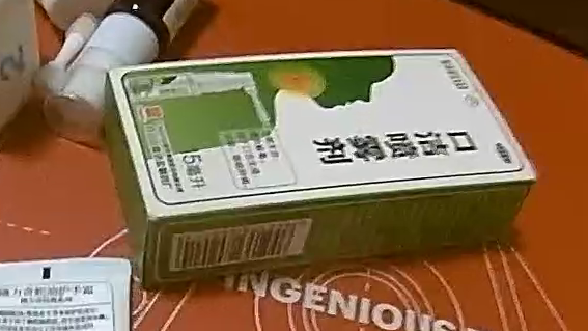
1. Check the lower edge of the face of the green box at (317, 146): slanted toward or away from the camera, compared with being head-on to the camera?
toward
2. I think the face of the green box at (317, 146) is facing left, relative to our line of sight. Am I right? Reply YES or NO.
NO
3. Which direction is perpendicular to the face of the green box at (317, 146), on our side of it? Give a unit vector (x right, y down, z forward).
[0.18, -0.66, -0.73]
